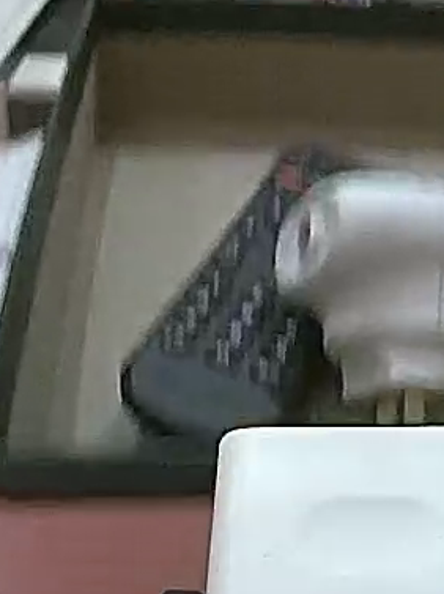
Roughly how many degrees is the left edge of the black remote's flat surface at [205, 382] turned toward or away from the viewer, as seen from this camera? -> Toward by 4°
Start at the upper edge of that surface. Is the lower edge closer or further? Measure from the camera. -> Closer
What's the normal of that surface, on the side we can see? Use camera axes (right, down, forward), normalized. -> [0.06, -0.78, -0.62]
